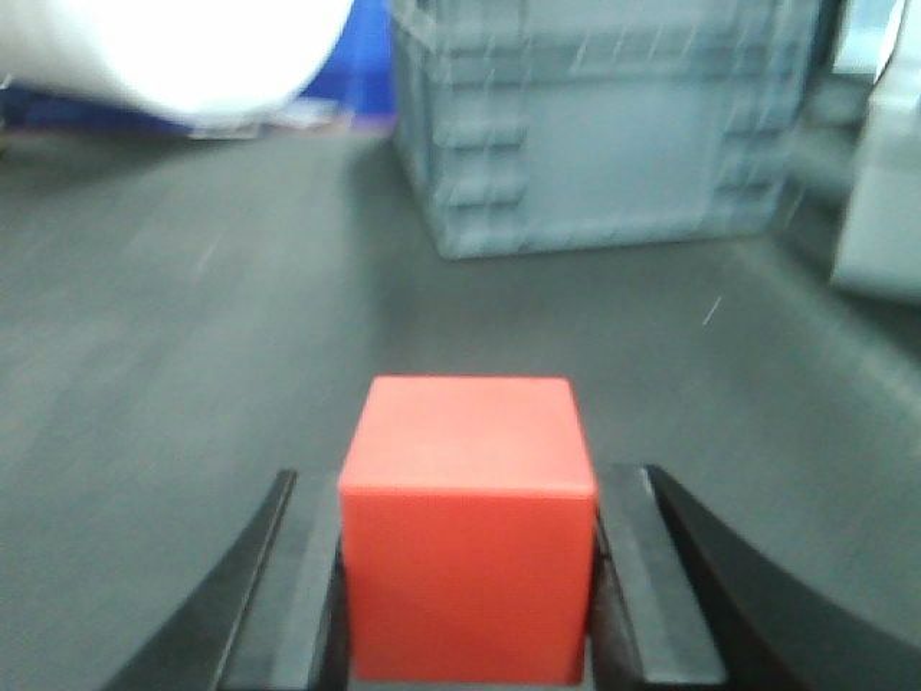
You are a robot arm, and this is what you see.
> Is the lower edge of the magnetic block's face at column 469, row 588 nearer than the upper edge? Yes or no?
No
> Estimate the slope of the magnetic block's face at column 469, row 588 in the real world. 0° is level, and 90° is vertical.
83 degrees
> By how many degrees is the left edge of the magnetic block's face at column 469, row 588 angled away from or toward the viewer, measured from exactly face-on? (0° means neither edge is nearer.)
0 degrees
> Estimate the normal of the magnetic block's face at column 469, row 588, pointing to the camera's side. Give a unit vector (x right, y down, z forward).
[-0.01, 0.42, -0.91]
